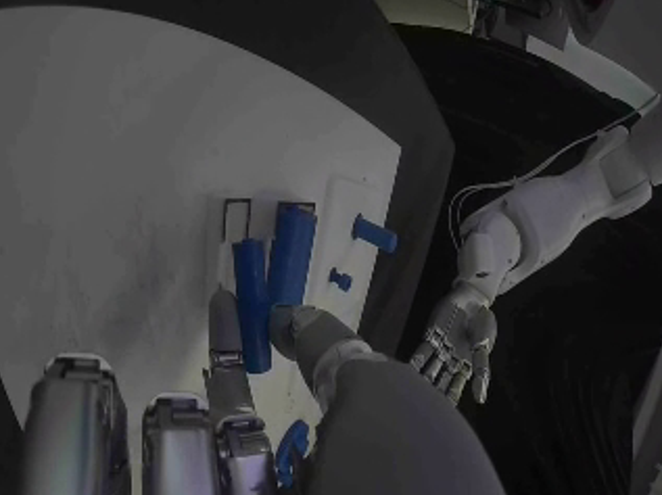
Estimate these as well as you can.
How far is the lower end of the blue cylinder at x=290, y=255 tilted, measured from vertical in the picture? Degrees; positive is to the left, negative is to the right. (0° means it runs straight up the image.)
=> 10
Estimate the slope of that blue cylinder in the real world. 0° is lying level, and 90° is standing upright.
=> 1°.
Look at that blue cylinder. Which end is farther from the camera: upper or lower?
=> The lower end.
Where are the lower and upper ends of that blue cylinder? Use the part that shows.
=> x=281, y=306 and x=300, y=203
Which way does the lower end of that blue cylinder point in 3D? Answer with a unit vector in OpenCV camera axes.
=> x=-0.26, y=0.95, z=0.14
